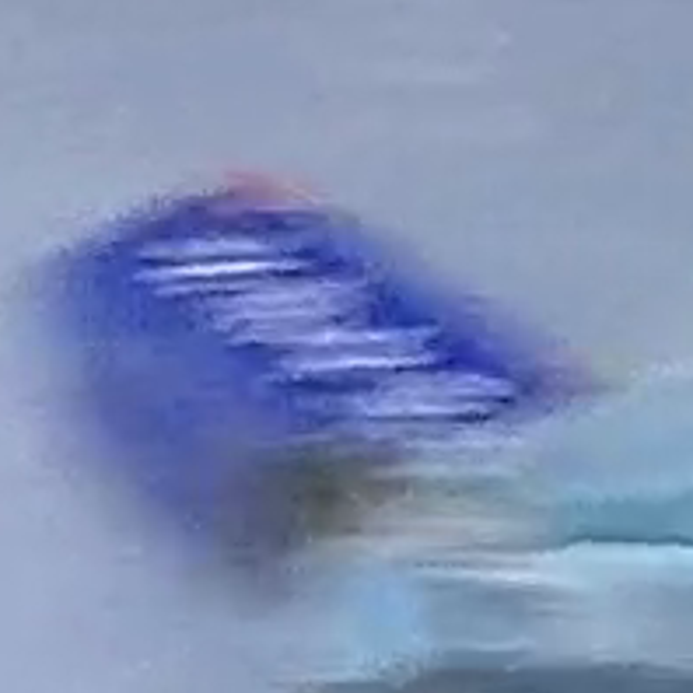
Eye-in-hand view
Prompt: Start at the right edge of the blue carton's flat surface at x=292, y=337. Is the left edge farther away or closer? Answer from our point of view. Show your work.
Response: Normal (right, down, forward): [-0.15, -0.74, -0.66]
Result: Farther away

